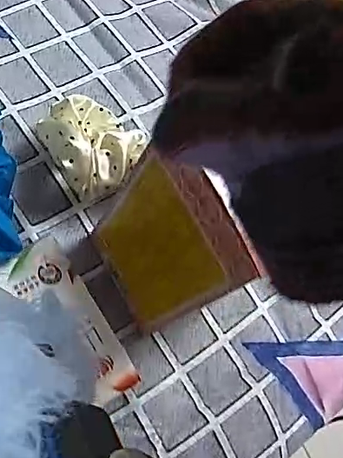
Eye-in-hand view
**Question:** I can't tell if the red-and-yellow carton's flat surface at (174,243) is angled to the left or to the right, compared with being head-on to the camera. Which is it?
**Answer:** to the left

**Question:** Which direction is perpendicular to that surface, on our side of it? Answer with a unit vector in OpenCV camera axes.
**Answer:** x=-0.77, y=0.40, z=-0.49

